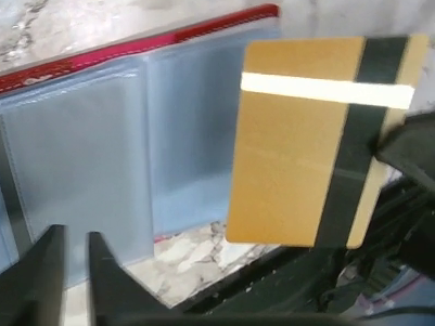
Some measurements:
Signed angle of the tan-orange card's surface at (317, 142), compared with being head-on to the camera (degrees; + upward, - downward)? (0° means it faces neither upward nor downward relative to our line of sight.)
-26
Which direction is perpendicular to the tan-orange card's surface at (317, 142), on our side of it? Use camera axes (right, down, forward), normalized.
[0.07, 0.46, -0.89]
